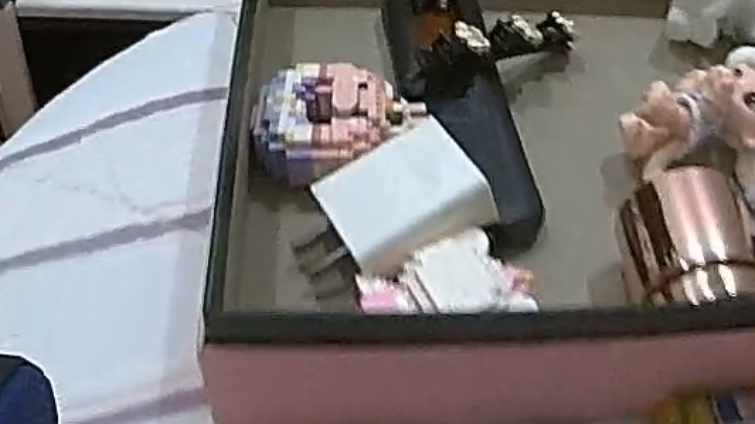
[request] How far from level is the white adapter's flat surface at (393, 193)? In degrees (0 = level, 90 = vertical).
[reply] 18 degrees
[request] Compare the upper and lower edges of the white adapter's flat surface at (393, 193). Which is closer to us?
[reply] lower
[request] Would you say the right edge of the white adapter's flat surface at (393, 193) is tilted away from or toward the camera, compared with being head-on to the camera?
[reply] toward
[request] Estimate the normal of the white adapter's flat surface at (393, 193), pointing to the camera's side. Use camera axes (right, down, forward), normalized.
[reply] (-0.24, -0.55, -0.80)
